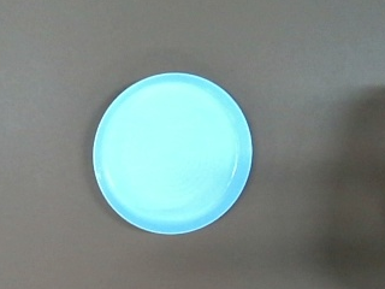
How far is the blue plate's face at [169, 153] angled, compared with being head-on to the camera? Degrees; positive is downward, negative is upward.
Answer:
3
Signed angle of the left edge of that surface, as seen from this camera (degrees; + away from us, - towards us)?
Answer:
-6
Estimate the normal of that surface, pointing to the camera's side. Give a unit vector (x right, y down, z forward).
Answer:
x=0.15, y=0.04, z=-0.99
